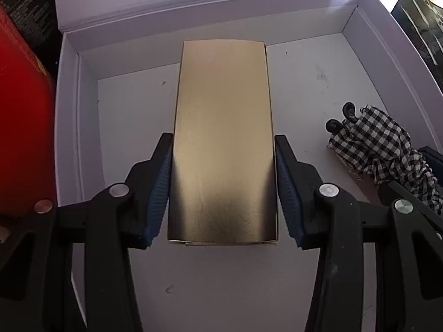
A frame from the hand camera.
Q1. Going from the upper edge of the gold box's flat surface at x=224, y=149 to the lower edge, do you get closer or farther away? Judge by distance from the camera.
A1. closer

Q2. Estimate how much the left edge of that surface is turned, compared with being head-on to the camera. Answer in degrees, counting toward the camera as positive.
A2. 3

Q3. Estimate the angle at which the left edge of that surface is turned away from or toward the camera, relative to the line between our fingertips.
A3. 1° toward

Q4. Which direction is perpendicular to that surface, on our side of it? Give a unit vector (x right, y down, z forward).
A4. [0.04, -0.18, -0.98]

